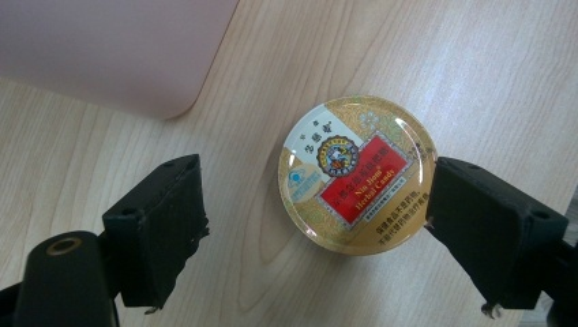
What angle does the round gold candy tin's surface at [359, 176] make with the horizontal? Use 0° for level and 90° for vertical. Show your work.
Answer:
Normal (right, down, forward): (-0.07, -0.05, -1.00)
Up: (-0.08, -0.03, -1.00)
Result: 1 deg
